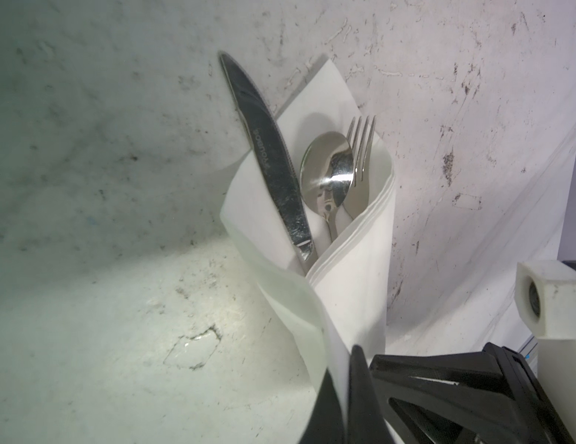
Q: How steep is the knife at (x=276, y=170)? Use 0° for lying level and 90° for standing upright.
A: 4 degrees.
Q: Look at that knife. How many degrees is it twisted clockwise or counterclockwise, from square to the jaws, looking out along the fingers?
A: 17 degrees counterclockwise.
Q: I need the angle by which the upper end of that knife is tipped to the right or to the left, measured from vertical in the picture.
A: 21 degrees to the left.
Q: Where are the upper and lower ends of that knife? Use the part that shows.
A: (x=230, y=48) and (x=314, y=269)
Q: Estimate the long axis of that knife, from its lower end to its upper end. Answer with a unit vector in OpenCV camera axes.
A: (-0.36, -0.89, -0.28)
